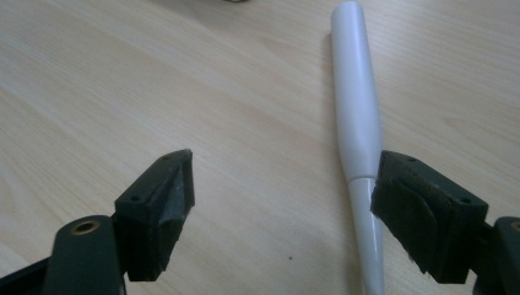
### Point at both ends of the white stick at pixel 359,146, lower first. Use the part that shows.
371,294 and 346,1

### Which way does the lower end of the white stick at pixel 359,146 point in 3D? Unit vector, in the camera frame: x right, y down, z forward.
[-0.11, 0.87, -0.48]

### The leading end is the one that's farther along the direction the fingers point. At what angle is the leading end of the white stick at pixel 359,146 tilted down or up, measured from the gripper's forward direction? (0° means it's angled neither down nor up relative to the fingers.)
44 deg up

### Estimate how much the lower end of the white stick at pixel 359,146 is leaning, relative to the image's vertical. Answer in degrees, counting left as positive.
-5

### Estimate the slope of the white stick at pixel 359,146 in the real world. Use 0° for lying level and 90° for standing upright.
3 deg

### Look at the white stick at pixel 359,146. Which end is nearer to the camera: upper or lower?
lower

